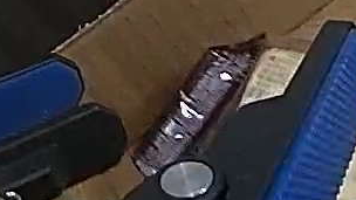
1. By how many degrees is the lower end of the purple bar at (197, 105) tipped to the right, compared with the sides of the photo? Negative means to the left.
-39
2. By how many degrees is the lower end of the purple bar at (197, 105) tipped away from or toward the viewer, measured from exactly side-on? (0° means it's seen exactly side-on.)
Toward by 6°
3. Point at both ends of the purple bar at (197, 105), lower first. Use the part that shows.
(143, 173) and (253, 36)
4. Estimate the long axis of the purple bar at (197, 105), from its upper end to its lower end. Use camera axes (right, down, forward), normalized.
[-0.64, 0.76, -0.09]
